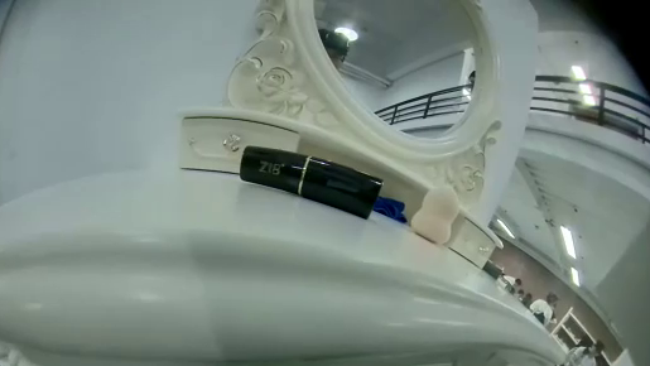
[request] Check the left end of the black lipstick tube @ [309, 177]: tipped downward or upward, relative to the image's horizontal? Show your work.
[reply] Ends: left [241, 162]; right [375, 201]
Result: upward
